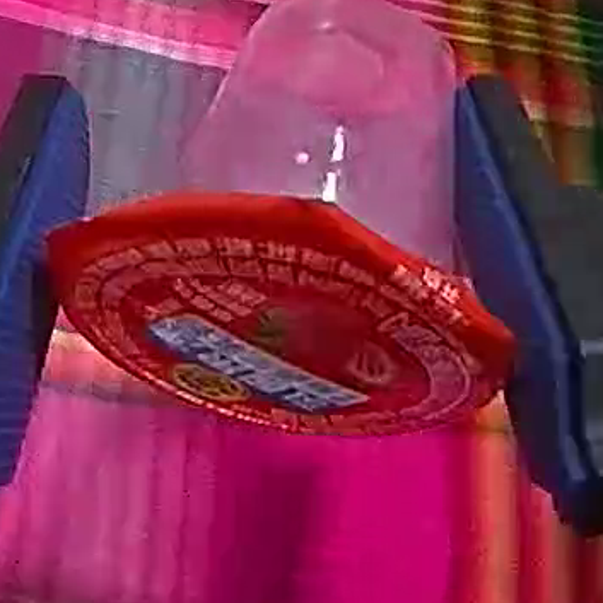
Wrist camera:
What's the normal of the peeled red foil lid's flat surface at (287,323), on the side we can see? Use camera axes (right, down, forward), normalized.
(-0.21, 0.82, -0.54)
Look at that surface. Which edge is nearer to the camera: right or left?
The right edge.
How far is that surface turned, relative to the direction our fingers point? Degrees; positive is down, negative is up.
16
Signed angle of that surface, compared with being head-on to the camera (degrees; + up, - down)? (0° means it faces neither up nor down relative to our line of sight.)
-58
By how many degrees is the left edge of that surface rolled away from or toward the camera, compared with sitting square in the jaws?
Away from the camera by 13 deg.
